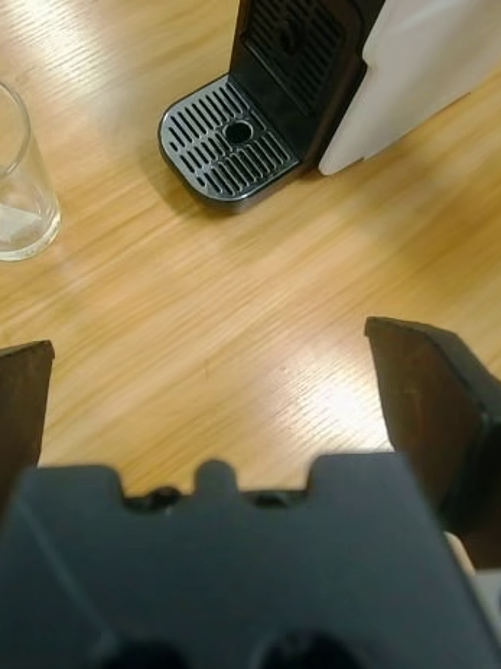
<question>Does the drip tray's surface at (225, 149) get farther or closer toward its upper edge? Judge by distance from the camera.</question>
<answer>farther</answer>
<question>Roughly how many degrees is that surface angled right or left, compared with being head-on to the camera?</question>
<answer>9° right</answer>
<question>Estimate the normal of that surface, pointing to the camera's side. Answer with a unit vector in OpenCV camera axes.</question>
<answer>x=0.19, y=-0.22, z=-0.96</answer>
